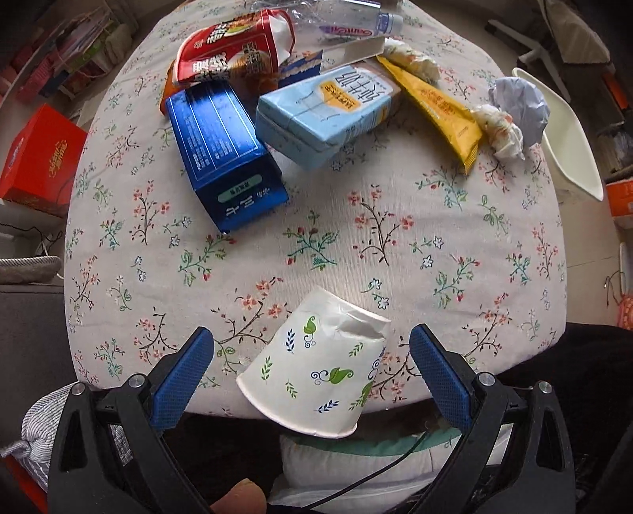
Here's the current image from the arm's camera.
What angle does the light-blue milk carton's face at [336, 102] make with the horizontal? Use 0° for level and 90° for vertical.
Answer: 20°.
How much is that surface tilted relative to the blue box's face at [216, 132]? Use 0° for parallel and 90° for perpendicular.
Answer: 18°.
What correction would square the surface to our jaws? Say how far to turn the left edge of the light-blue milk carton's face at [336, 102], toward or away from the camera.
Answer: Turn it away from the camera by 18°.
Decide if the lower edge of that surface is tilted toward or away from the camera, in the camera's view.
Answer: Toward the camera.
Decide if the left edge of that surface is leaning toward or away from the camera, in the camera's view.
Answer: Toward the camera.
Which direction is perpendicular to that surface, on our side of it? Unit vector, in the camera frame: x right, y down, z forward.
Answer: [0.34, -0.18, -0.92]
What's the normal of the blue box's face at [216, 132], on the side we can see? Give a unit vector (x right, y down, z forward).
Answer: [0.04, -0.13, -0.99]
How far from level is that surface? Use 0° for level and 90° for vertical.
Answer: 3°.
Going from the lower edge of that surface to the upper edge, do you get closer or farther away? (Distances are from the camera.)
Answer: Farther away.
